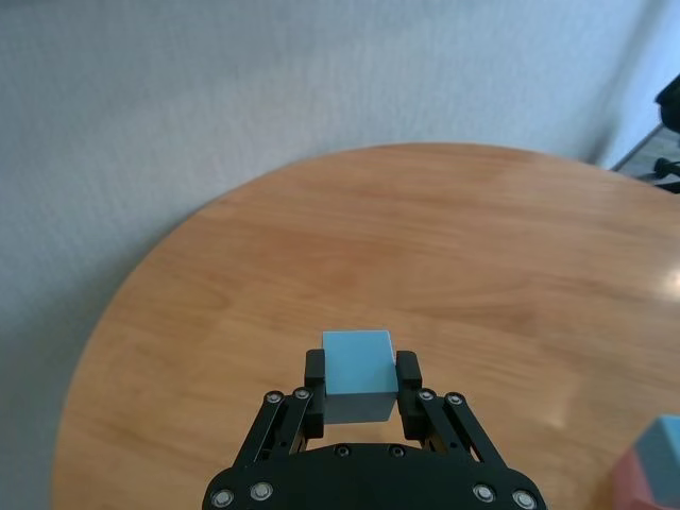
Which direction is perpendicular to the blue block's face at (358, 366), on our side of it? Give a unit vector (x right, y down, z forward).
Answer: x=0.03, y=-0.79, z=-0.62
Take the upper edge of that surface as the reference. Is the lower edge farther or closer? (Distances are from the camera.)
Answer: closer
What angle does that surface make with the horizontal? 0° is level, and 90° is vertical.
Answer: 5 deg
